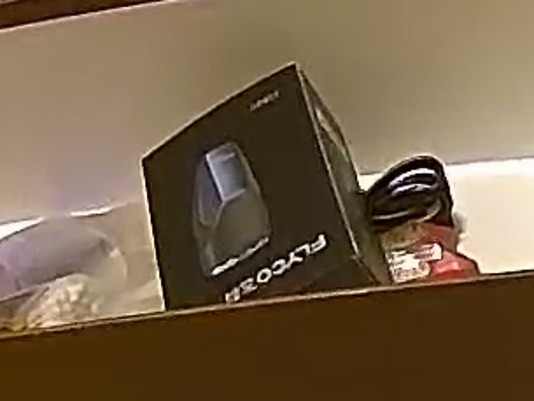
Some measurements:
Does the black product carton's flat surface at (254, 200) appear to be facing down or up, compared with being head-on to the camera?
Up
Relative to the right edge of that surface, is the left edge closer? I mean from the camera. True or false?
False
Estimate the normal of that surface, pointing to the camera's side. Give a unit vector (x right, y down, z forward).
[-0.49, -0.61, -0.62]
